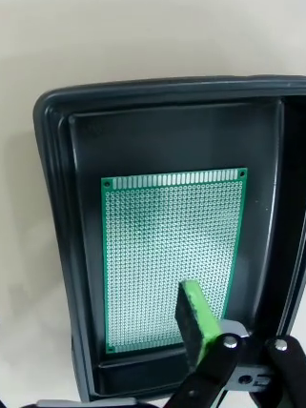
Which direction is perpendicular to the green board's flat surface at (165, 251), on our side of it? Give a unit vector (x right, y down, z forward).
[0.27, 0.39, -0.88]
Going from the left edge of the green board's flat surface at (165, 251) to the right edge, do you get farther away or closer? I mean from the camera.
Farther away.
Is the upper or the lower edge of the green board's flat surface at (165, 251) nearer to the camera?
The upper edge.
